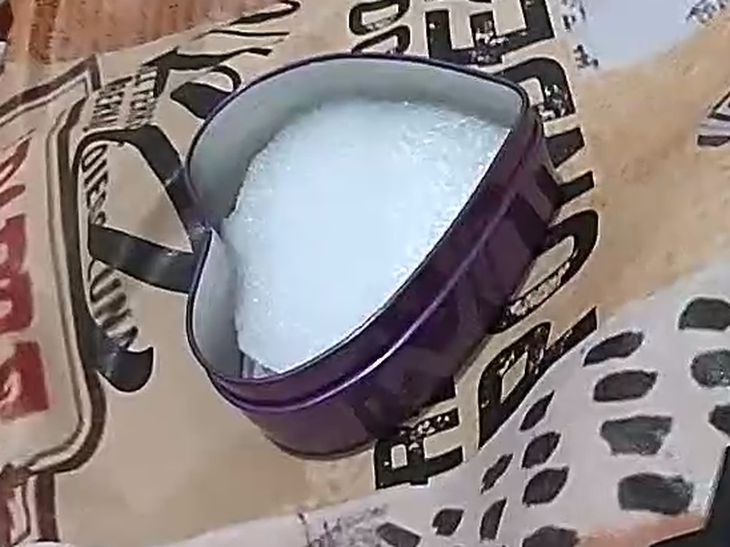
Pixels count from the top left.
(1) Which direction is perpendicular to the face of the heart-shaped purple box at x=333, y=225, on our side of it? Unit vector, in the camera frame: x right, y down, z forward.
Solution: x=-0.41, y=-0.55, z=-0.73
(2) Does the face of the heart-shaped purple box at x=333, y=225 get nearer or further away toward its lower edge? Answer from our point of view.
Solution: Nearer.
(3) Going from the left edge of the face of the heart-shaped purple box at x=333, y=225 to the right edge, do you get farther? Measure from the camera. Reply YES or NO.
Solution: NO
